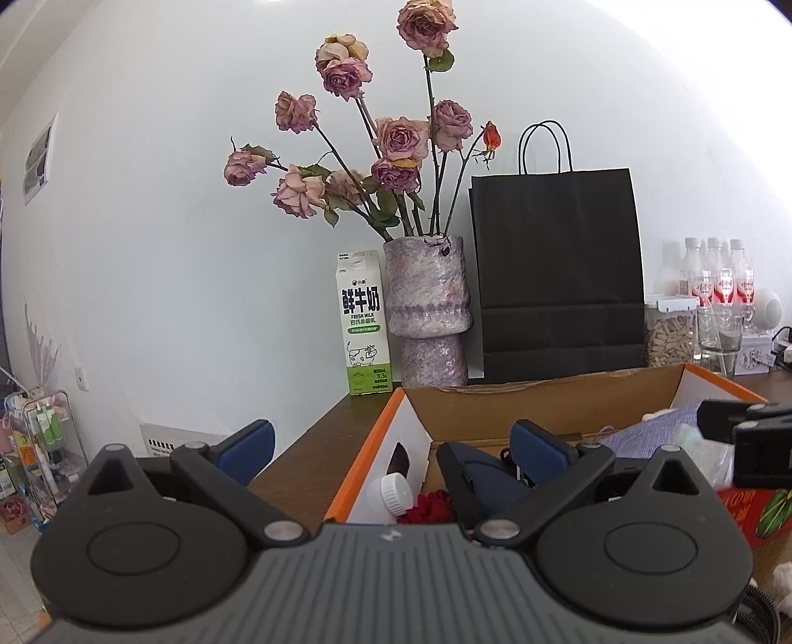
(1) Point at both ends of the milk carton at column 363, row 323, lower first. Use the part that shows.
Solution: column 372, row 393 and column 354, row 252
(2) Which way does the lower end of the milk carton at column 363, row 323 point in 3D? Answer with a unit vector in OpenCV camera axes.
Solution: (0.12, 0.99, 0.08)
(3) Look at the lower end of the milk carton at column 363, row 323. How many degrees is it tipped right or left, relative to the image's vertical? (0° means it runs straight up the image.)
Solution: right by 7 degrees
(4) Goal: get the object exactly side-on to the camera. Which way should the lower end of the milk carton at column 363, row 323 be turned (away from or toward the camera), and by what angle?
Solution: turn it toward the camera by 4 degrees
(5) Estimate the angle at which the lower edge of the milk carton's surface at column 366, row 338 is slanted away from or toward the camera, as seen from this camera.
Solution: away from the camera by 8 degrees
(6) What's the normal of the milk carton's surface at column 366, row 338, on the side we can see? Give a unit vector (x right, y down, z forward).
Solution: (0.00, 0.09, -1.00)
